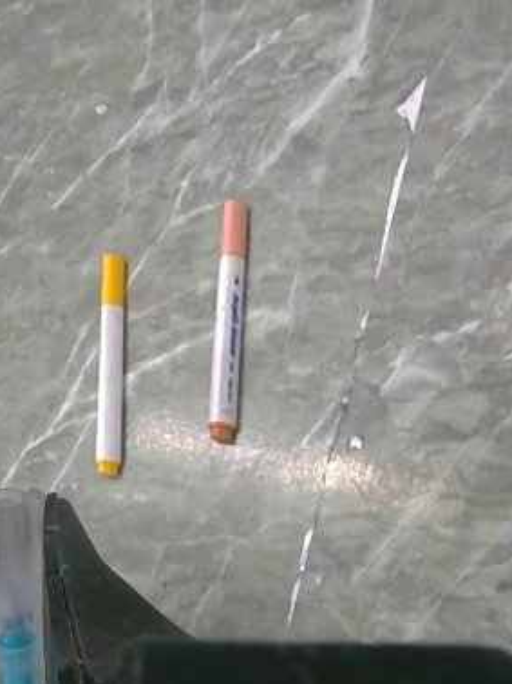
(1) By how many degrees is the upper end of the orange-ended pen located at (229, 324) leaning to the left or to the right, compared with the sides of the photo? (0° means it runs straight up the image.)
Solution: Right by 3 deg
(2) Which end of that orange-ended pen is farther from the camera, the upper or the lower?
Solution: Upper
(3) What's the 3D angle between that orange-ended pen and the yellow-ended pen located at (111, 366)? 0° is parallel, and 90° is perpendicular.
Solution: 4 deg
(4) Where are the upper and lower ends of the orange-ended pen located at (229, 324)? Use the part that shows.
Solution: (236, 201) and (222, 442)
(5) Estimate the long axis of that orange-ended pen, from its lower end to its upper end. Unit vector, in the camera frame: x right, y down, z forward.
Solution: [0.03, -0.94, 0.33]
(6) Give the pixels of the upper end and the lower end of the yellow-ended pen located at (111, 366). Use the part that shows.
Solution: (115, 254) and (107, 476)
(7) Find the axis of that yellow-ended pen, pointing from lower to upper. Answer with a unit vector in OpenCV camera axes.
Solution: [-0.03, -0.94, 0.35]
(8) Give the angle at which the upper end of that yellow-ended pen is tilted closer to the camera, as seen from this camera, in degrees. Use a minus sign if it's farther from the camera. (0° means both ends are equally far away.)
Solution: -19
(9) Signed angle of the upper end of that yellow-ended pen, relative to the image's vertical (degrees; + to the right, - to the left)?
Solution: 2
